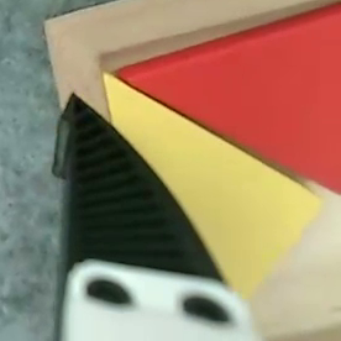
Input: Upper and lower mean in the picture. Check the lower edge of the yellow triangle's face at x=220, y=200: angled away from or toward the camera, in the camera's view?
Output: away
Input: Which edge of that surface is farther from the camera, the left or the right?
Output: right
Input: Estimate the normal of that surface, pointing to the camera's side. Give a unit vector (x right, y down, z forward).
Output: x=0.43, y=0.39, z=-0.81
